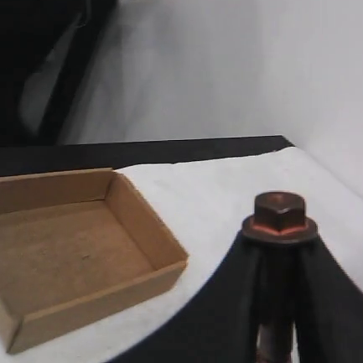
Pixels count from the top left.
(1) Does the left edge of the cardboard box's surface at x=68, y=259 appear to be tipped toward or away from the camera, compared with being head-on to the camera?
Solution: toward the camera
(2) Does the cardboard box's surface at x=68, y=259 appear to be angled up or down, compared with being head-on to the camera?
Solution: up
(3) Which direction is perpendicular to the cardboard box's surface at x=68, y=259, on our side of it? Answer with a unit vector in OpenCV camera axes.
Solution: [0.35, -0.78, -0.52]
